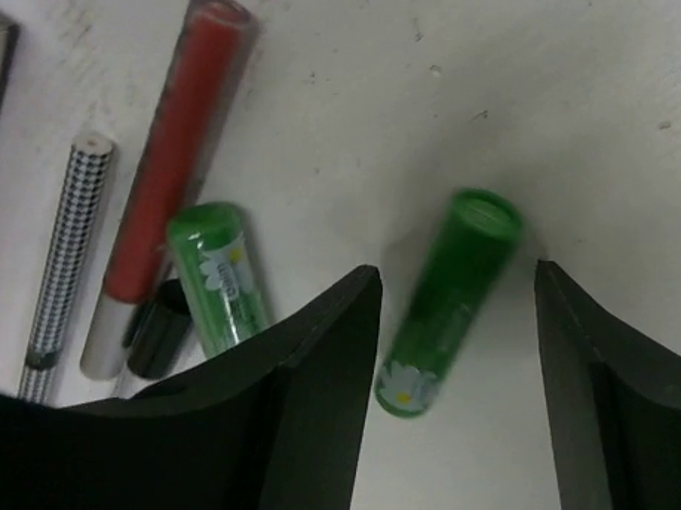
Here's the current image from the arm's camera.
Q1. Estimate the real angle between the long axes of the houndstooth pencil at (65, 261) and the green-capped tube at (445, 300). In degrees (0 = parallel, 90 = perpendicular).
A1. 11°

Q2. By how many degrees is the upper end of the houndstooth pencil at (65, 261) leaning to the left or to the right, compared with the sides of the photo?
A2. To the right by 14°

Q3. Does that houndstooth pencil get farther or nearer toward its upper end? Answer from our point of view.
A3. Nearer

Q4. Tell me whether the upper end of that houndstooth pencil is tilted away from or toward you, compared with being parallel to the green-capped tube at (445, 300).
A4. Toward me

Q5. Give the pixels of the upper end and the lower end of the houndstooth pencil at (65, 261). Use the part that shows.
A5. (97, 133) and (29, 402)

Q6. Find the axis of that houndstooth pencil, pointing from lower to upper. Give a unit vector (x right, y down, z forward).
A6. (0.37, -0.70, -0.61)

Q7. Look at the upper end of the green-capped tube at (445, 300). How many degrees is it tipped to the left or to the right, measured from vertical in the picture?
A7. To the right by 25°

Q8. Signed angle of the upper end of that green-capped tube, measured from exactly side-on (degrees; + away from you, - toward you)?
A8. -31

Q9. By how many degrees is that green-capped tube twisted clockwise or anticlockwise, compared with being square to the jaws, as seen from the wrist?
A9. Clockwise by 27°

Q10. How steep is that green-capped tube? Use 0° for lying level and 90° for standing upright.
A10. 9°

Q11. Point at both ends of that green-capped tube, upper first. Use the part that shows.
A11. (494, 194) and (393, 413)

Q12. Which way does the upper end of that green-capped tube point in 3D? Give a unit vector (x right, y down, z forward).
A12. (0.30, -0.82, -0.49)

